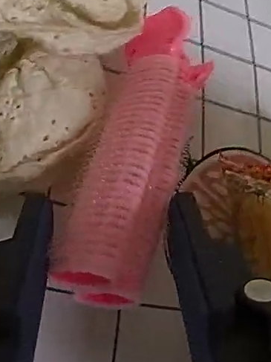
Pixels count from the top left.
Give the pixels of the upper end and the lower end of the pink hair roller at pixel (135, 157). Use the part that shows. (176, 8) and (91, 305)
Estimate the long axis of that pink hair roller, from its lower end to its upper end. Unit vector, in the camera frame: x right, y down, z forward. x=0.22, y=-0.80, z=0.56
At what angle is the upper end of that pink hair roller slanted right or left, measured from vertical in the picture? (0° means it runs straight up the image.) 16 deg right.
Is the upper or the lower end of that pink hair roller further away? The upper end.
